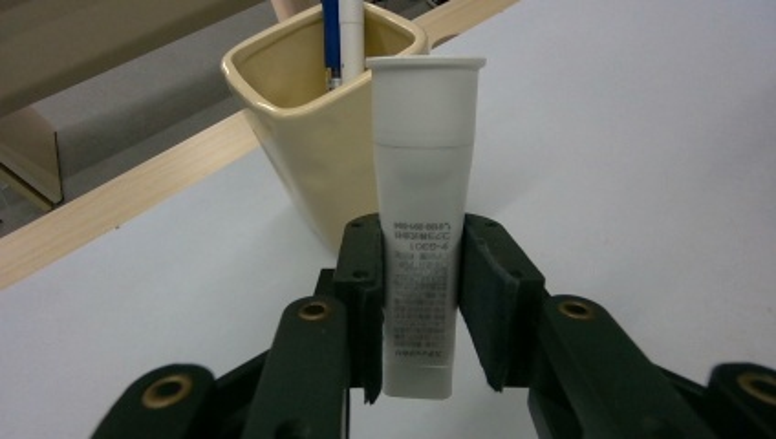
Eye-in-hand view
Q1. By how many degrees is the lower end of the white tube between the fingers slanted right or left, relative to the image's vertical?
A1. Left by 1°

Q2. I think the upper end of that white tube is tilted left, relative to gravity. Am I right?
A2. No

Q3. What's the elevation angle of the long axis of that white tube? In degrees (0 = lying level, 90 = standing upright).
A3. 56°

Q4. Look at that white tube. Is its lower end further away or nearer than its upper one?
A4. Further away

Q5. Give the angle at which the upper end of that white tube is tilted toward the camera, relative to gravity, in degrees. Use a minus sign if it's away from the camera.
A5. -32

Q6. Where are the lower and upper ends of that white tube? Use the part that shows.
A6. (x=420, y=398) and (x=425, y=55)

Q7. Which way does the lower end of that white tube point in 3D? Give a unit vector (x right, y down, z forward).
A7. [0.02, 0.95, 0.32]

